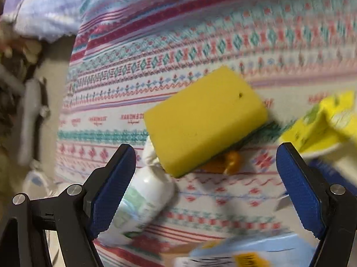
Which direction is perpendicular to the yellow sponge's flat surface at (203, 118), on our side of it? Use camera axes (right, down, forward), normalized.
x=-0.41, y=-0.37, z=-0.83
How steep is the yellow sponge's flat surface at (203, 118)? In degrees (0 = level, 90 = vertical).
14 degrees
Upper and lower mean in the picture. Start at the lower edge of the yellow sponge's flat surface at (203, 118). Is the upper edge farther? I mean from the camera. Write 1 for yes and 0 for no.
1
